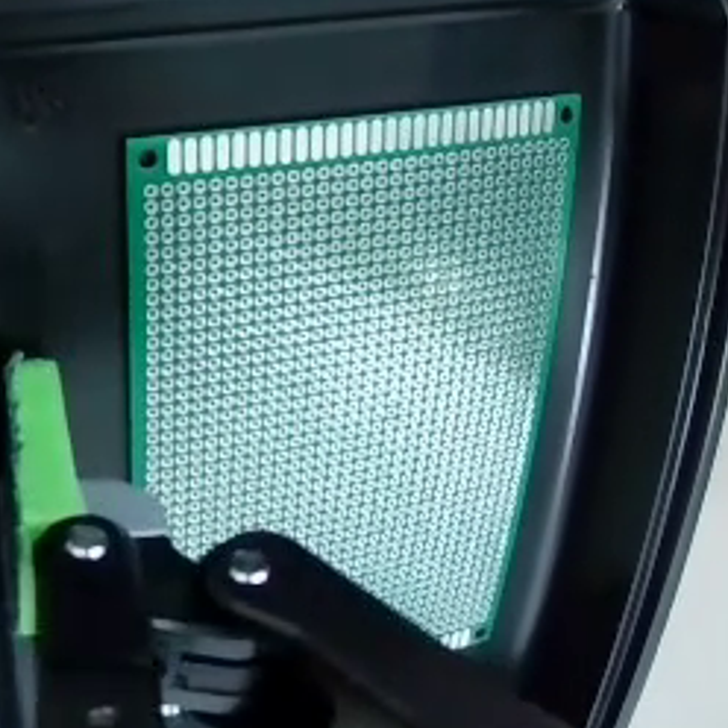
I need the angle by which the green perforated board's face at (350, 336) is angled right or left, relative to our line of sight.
26 degrees right
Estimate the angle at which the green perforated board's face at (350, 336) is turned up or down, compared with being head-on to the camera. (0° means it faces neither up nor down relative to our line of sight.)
29 degrees down
